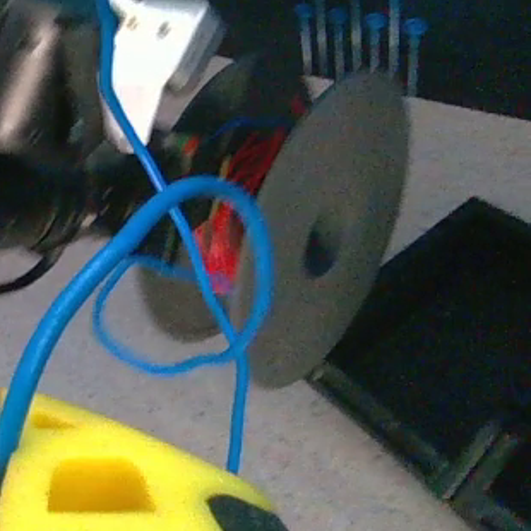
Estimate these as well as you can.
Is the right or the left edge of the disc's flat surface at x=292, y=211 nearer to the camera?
left
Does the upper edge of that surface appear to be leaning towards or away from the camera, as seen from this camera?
towards
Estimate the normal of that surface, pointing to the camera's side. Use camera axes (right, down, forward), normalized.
x=0.82, y=0.36, z=-0.44
